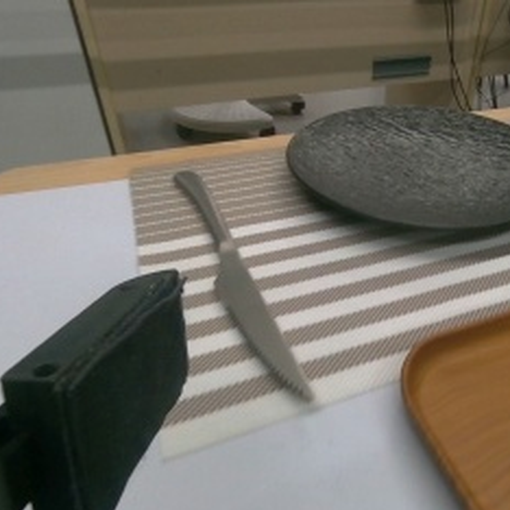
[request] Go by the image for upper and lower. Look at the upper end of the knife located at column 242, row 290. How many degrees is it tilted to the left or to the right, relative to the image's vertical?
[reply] 24° to the left.
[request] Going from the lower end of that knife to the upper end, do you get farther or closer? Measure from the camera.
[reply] Farther.
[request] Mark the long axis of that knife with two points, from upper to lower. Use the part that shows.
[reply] column 188, row 168 and column 296, row 409
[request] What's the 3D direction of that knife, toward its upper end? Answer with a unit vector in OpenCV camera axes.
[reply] [-0.29, -0.55, 0.78]
